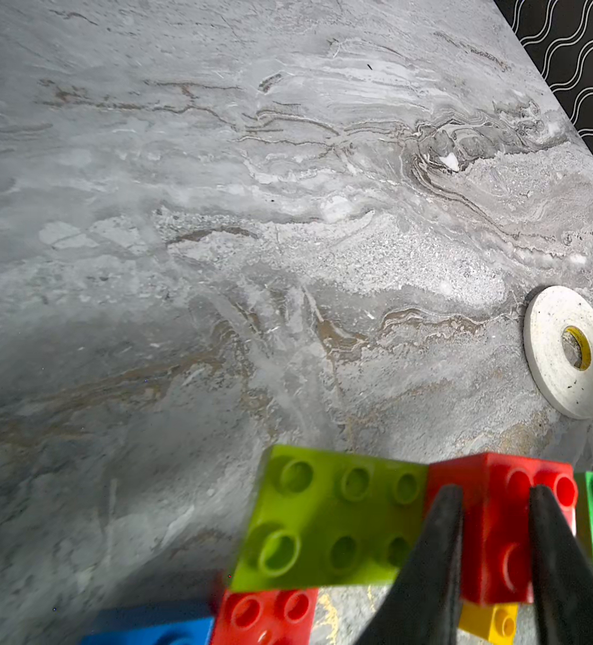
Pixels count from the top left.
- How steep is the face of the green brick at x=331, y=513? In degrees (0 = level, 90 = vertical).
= 11°
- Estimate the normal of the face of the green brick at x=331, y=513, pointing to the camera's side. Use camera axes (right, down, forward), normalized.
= (0.01, -0.28, -0.96)
